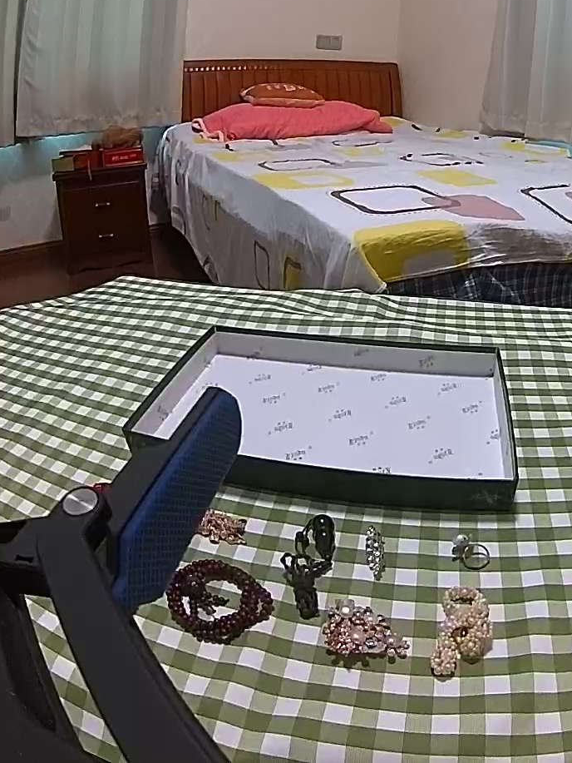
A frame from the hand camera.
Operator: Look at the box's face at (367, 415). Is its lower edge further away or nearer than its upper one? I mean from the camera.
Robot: Nearer
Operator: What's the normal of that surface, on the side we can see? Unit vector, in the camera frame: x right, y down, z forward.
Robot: x=-0.08, y=-0.83, z=-0.55
